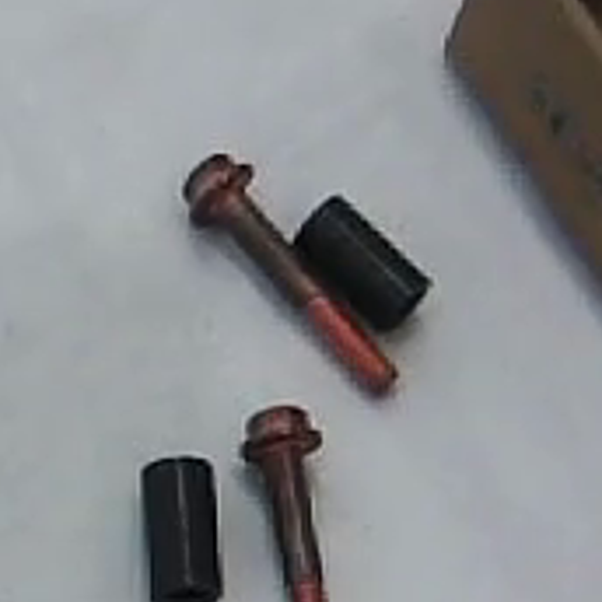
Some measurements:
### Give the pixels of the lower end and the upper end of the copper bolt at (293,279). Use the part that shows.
(388,388) and (195,168)

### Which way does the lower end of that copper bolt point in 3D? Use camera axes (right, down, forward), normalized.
x=0.66, y=0.73, z=-0.20

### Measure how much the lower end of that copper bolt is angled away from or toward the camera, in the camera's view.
toward the camera by 12 deg

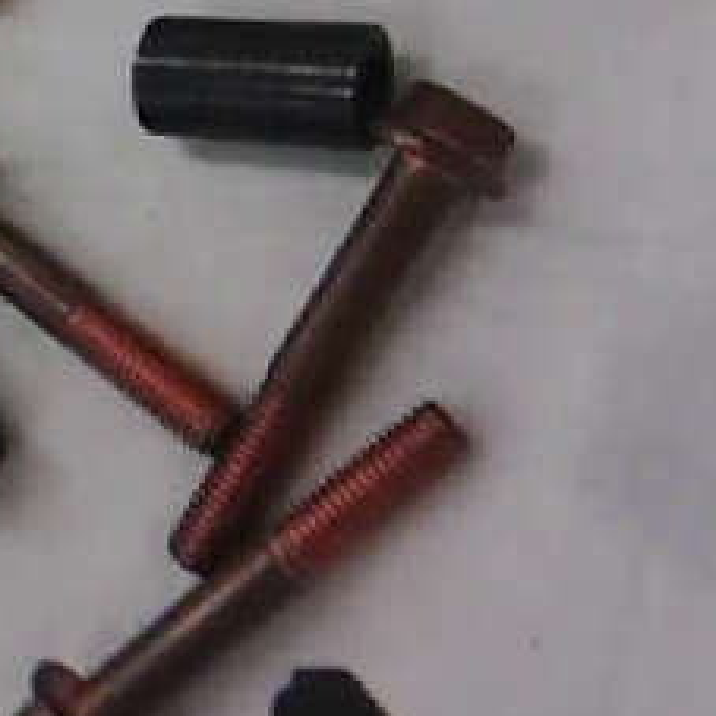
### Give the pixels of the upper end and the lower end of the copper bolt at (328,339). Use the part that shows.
(470,102) and (191,569)

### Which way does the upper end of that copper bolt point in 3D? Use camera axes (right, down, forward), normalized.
x=0.51, y=-0.86, z=-0.08

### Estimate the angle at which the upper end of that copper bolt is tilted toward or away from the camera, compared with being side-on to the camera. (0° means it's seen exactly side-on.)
toward the camera by 5 deg

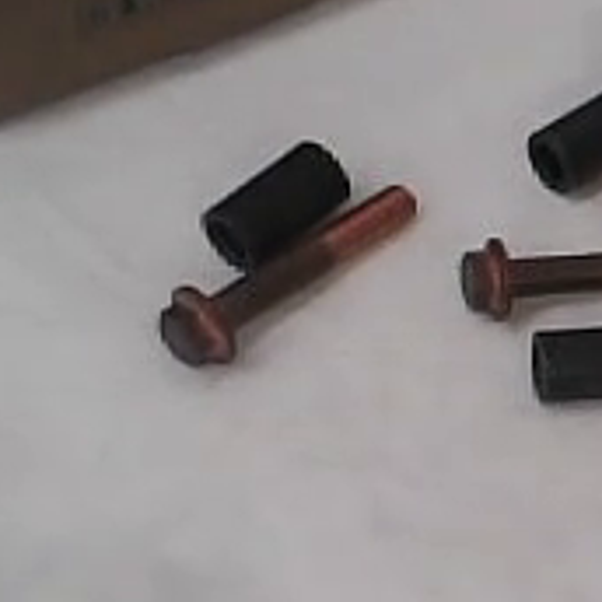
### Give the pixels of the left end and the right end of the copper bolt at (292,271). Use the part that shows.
(169,349) and (412,196)

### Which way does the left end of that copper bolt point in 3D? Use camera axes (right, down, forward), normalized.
x=-0.73, y=0.50, z=-0.46

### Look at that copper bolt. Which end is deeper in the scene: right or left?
the right end

